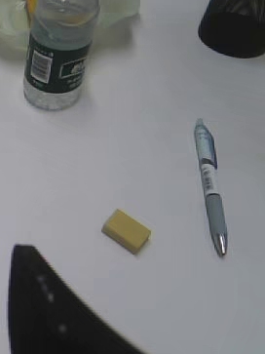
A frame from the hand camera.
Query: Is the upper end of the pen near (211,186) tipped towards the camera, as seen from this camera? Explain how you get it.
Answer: Ends: upper (201,119); lower (221,256)
Axis, lower to upper (right, down, forward): x=-0.01, y=-0.78, z=0.63
Result: No.
